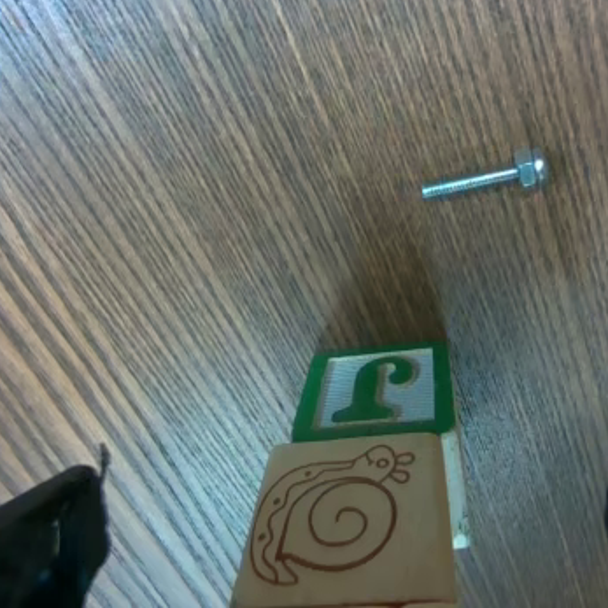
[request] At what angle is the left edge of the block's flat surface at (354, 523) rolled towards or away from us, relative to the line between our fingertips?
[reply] Away by 10 degrees.
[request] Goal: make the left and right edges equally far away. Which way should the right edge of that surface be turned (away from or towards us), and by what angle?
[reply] Turn it away from us by 13 degrees.
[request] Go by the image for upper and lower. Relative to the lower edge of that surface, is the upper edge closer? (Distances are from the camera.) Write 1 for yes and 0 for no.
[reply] 0
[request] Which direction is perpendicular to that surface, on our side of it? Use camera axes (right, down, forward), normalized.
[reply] [-0.21, -0.86, -0.46]
